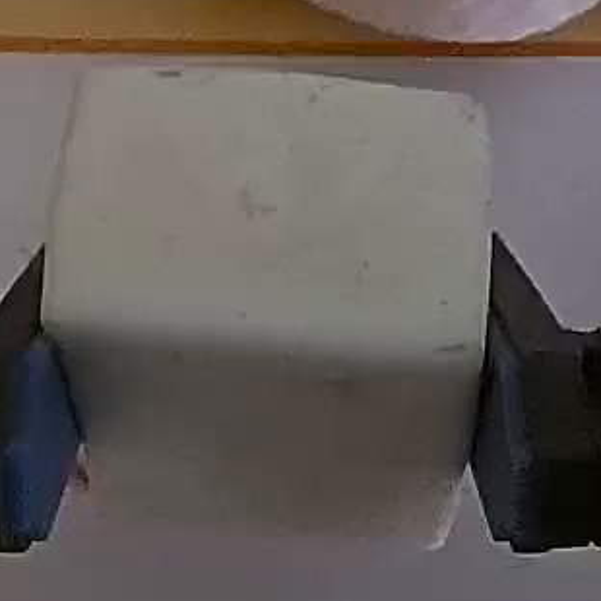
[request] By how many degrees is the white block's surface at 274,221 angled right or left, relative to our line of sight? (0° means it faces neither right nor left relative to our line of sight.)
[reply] 0 degrees
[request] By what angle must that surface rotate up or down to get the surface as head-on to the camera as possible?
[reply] turn it 32 degrees down
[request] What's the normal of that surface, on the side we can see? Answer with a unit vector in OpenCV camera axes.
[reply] x=0.02, y=-0.48, z=-0.88
